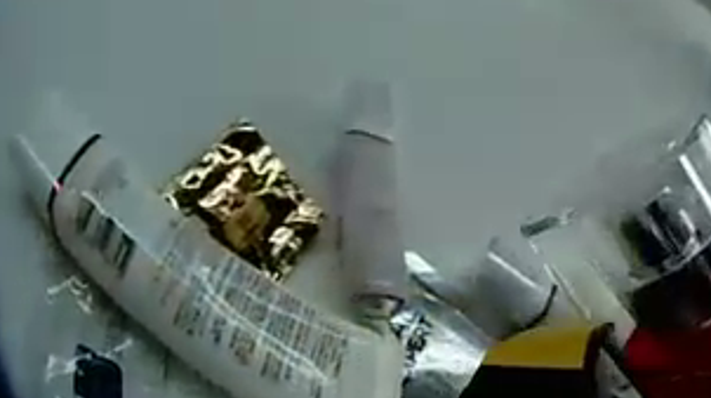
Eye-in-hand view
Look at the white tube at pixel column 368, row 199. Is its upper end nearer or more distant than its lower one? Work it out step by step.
Ends: upper column 372, row 82; lower column 377, row 317
Axis, lower to upper (right, down, forward): x=0.02, y=-0.82, z=0.58
Result: more distant

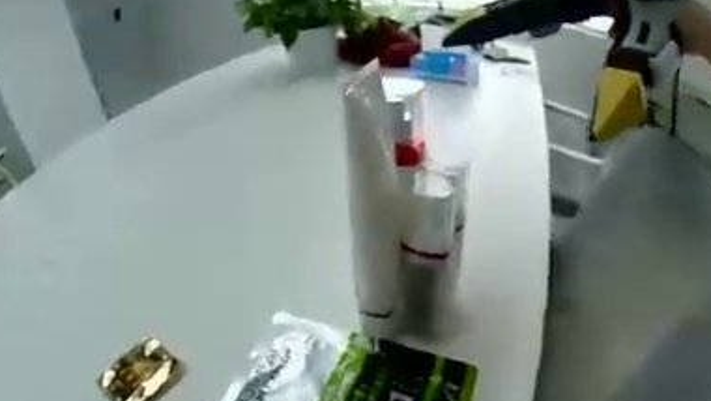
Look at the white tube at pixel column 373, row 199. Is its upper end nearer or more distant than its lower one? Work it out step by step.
Ends: upper column 362, row 63; lower column 378, row 338
Axis, lower to upper (right, down, forward): x=-0.07, y=-0.86, z=-0.50
Result: nearer

